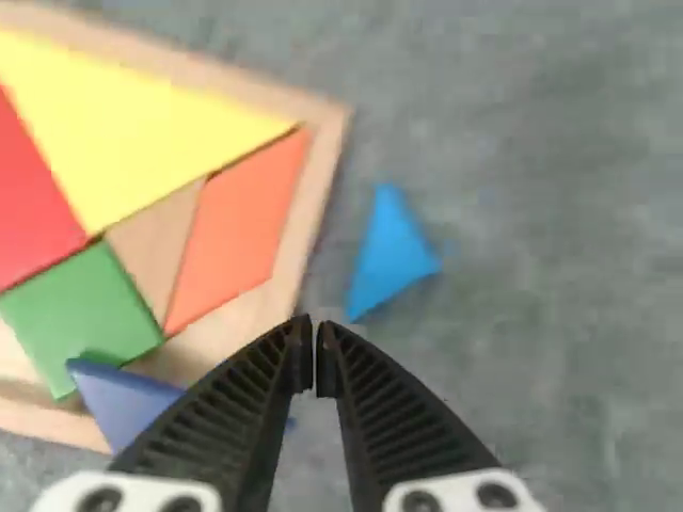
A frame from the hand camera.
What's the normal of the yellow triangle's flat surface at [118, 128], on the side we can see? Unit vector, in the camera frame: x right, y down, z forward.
(0.11, -0.02, -0.99)
